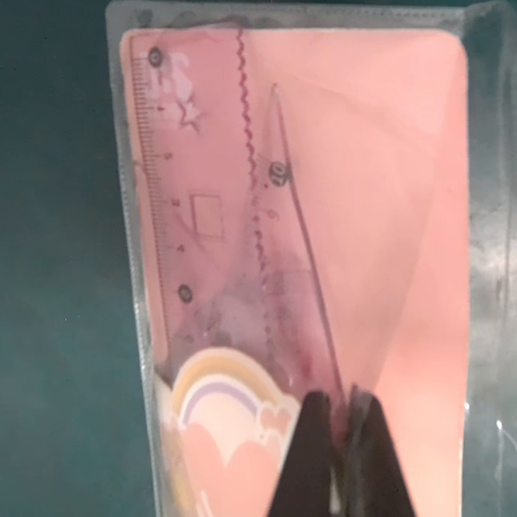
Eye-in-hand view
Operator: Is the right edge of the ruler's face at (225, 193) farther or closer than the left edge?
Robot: Closer.
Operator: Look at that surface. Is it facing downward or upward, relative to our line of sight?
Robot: Downward.
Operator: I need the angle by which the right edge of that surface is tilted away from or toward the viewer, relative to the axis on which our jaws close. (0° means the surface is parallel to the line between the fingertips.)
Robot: 10° toward the viewer.
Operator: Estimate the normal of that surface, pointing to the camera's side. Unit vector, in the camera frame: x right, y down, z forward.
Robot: [-0.31, 0.32, -0.89]
